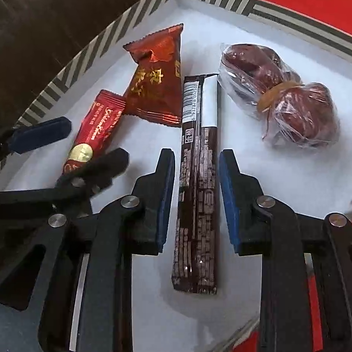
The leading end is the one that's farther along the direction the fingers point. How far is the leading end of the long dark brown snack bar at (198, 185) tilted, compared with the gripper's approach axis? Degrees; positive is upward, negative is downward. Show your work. Ends: upper (201, 74); lower (194, 294)
Axis, lower to upper (right, down, forward): [0.06, -0.97, 0.22]
Fingers: [0.07, -0.54, 0.84]
Result: 44
